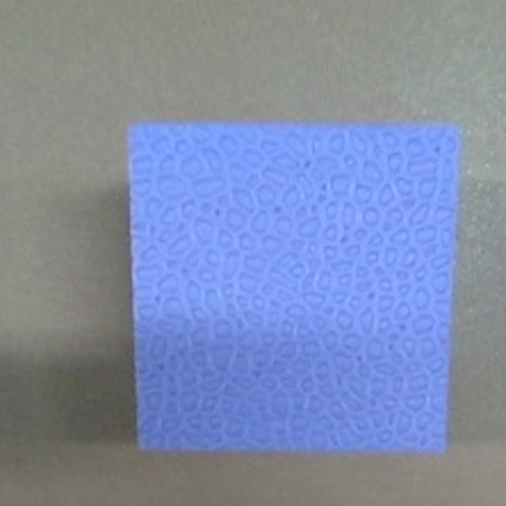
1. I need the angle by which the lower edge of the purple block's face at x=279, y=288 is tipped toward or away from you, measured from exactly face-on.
2 degrees away
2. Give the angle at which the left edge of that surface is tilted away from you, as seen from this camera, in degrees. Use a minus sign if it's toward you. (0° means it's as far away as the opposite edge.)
5
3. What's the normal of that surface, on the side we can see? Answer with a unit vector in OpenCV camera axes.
[-0.11, 0.01, -0.99]
